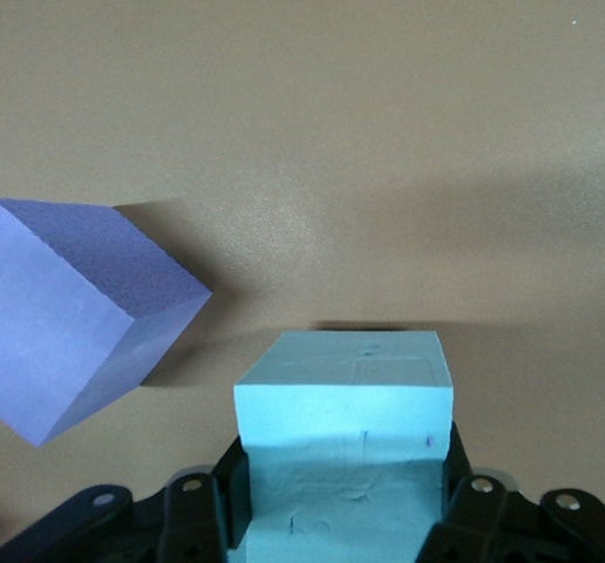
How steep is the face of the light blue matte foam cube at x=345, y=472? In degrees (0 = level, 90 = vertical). 2 deg.
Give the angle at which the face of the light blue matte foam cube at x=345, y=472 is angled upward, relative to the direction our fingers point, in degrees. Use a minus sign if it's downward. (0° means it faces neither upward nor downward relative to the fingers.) -4
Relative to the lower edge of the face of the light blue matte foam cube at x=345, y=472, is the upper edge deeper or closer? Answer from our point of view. Closer.
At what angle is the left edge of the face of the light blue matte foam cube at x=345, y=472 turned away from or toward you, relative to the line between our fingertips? 2 deg away.
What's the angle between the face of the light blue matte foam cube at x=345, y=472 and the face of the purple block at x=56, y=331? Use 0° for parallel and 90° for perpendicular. 3 deg.
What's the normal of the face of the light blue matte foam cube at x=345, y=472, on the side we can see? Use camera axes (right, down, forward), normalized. [-0.19, 0.14, -0.97]
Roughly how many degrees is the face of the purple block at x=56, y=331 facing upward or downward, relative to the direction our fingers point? 2 deg down.
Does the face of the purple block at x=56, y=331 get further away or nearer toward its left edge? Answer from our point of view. Further away.
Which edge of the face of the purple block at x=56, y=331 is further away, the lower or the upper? Lower.
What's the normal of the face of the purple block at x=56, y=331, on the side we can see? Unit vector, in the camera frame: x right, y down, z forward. [-0.23, 0.11, -0.97]
